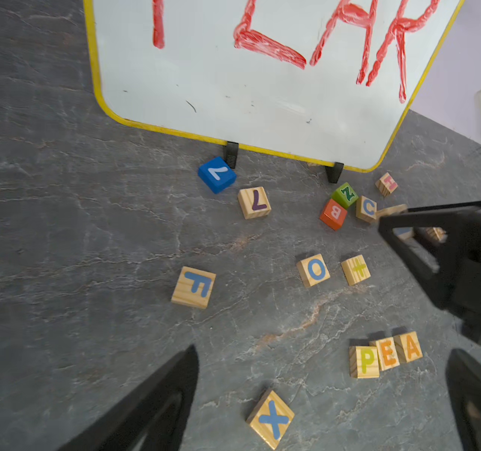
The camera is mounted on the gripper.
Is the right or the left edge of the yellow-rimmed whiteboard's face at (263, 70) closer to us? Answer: Left.
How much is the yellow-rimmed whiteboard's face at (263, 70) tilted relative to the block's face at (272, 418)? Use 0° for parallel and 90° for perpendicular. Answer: 63°.
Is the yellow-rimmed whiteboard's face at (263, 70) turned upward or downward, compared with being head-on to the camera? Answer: Down.
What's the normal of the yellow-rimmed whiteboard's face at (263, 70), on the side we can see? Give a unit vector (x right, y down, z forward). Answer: x=0.12, y=0.65, z=-0.75
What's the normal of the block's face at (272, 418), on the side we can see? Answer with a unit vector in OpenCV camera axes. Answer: x=0.22, y=-0.39, z=-0.89
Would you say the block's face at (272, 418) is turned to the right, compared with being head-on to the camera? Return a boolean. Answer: True
